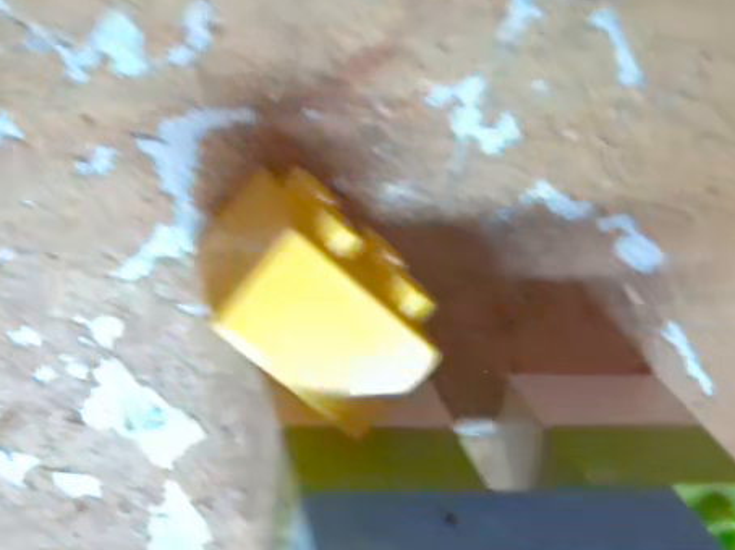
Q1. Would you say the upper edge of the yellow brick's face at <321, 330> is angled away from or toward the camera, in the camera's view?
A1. Toward the camera

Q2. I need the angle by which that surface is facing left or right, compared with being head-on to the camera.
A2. Right by 15°

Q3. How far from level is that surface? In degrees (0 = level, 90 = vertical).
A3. 3°

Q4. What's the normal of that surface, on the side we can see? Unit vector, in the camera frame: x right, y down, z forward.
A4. (0.27, 0.33, -0.90)

